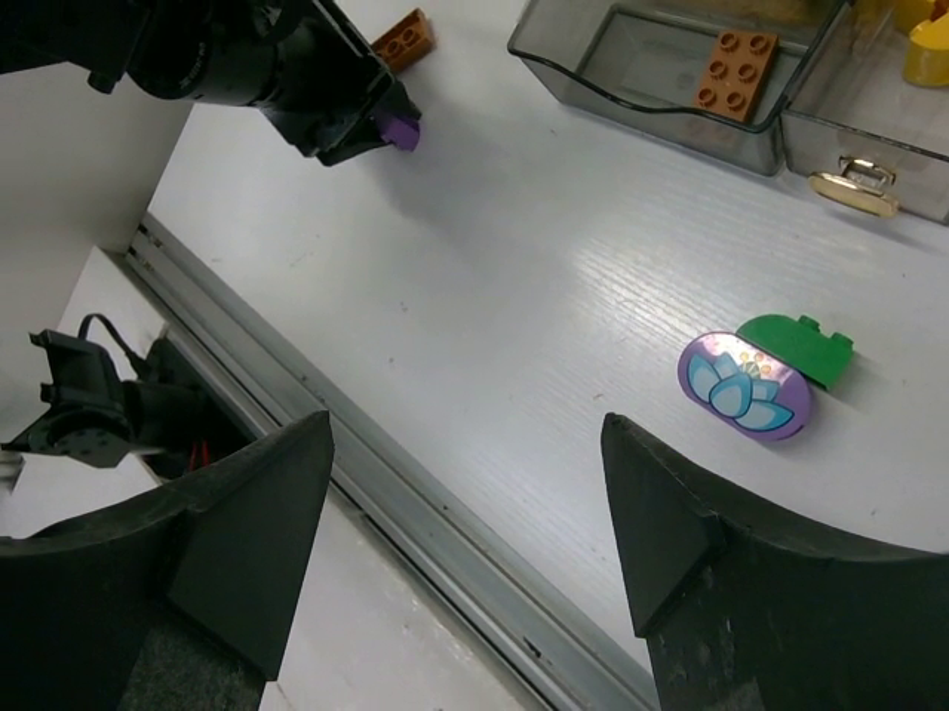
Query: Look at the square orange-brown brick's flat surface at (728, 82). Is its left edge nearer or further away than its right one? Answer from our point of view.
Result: further away
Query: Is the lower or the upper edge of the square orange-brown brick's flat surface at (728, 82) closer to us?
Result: lower
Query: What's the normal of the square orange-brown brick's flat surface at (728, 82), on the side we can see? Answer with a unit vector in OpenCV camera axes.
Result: x=-0.54, y=-0.13, z=-0.83
